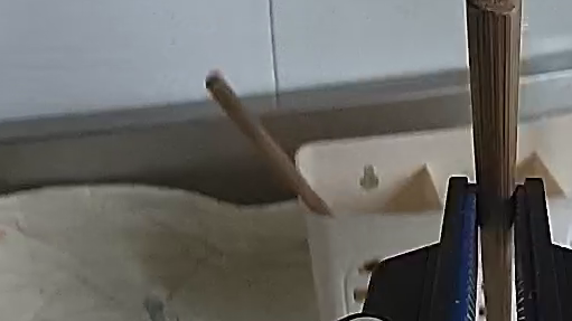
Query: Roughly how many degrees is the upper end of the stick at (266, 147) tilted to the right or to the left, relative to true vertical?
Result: Left by 26 deg.
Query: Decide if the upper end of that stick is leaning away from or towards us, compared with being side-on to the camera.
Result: Towards.
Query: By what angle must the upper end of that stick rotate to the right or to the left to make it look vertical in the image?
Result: Turn it right by 40 deg.
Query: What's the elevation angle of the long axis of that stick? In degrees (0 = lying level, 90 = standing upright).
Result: 62 deg.
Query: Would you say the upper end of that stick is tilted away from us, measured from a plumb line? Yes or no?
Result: No.
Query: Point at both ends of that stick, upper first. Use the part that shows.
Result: (208, 75) and (326, 217)
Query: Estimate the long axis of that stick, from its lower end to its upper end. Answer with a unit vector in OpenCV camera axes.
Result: [-0.49, -0.58, -0.65]
